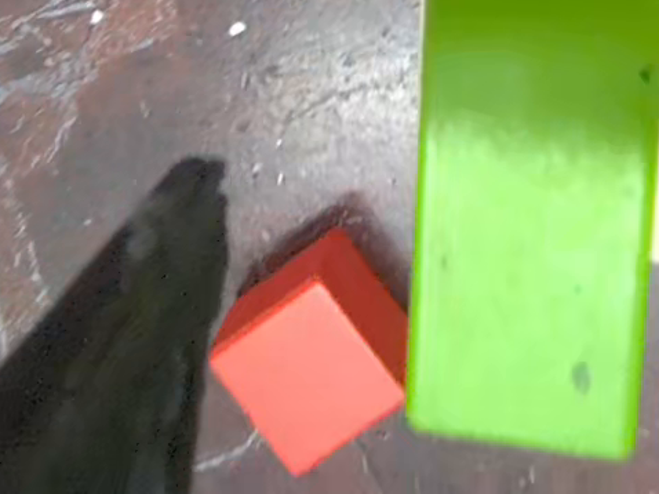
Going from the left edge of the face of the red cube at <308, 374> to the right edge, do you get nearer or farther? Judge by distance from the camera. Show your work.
Normal (right, down, forward): (-0.26, 0.59, -0.77)
Result: nearer
